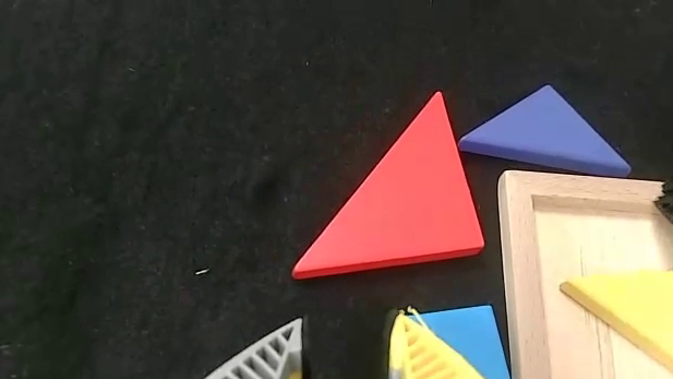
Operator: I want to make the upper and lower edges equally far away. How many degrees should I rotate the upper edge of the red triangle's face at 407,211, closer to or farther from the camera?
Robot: turn it 24° closer to the camera
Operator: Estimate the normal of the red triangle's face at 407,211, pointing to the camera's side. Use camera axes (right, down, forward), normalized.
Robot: (0.05, -0.45, -0.89)
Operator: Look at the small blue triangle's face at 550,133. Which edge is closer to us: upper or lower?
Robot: the lower edge
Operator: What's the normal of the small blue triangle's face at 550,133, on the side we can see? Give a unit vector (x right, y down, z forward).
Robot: (0.06, -0.49, -0.87)
